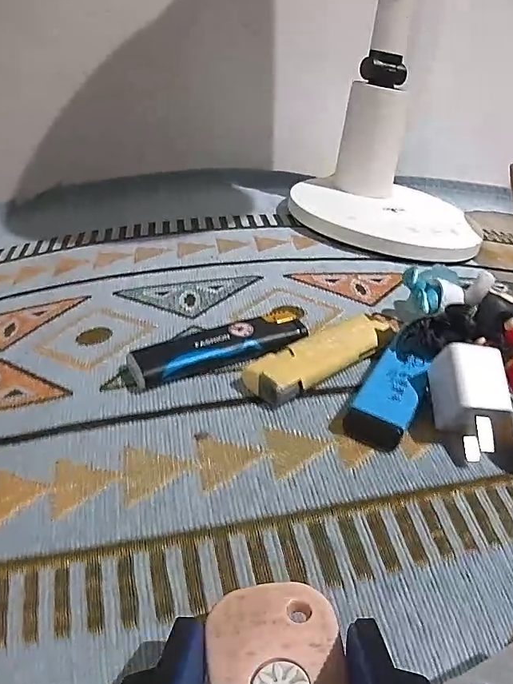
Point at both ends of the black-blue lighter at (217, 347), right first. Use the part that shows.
(305, 323) and (129, 375)
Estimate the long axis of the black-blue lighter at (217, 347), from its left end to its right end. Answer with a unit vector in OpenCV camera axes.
[0.87, -0.25, 0.42]
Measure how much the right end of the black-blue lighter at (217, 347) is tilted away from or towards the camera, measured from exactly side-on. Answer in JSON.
{"direction": "away", "degrees": 21}
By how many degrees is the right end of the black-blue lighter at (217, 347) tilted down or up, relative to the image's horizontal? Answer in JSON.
{"direction": "up", "degrees": 17}
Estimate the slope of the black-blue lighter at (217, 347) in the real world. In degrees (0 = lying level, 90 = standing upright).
1°
